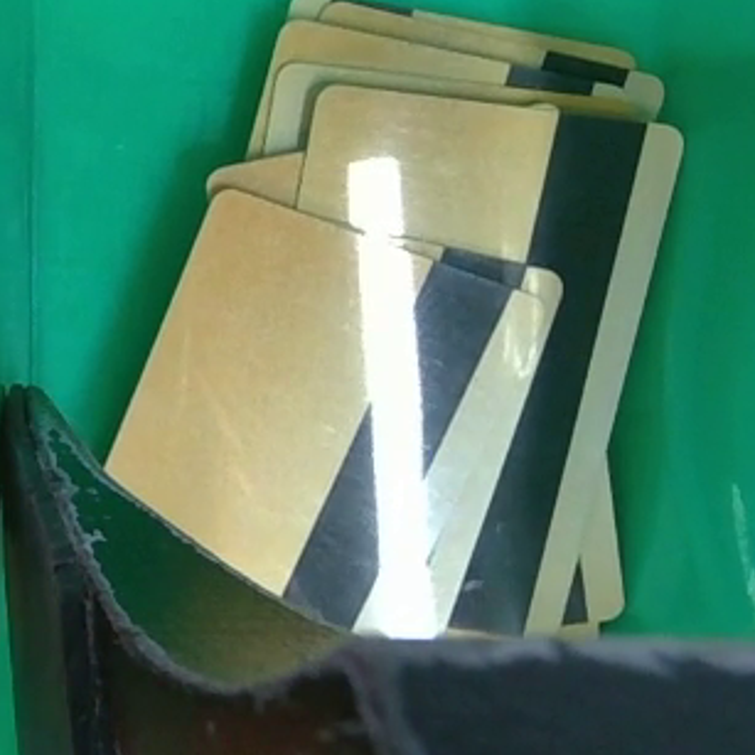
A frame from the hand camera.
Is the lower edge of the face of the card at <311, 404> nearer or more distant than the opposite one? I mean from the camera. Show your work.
Normal (right, down, forward): (0.23, 0.20, -0.95)
Result: more distant
